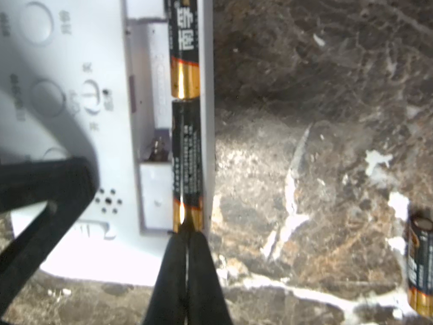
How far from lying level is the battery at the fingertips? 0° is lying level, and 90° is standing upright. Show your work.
Ends: upper [186, 98]; lower [189, 231]
Axis, lower to upper (right, down, forward): (0.00, -0.93, -0.36)
Up: (-0.04, 0.48, -0.87)
Result: 8 degrees
